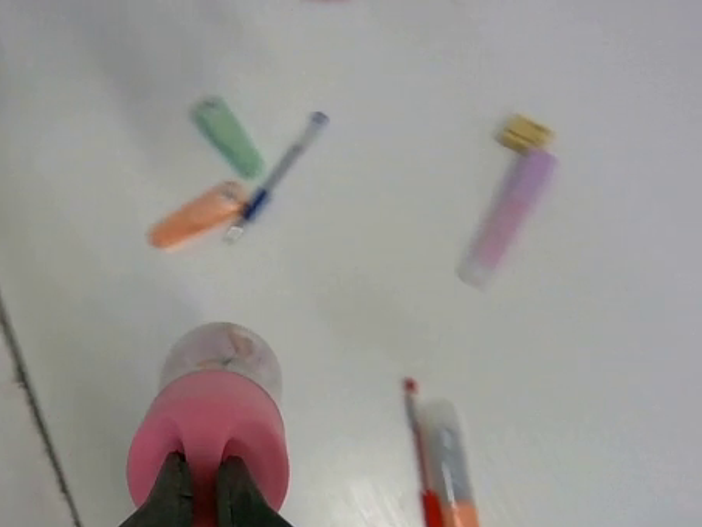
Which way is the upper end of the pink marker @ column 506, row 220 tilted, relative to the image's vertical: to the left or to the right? Right.
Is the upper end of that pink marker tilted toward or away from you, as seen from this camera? Away.
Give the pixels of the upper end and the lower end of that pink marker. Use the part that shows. column 545, row 150 and column 470, row 284
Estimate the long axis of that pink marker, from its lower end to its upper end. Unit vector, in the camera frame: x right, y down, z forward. [0.47, -0.82, 0.33]
